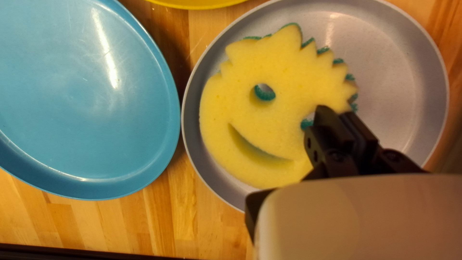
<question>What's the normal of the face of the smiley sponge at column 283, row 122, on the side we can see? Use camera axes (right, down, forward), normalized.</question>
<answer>(-0.14, 0.35, -0.93)</answer>
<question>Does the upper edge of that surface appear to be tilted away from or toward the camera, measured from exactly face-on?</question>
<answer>toward the camera</answer>
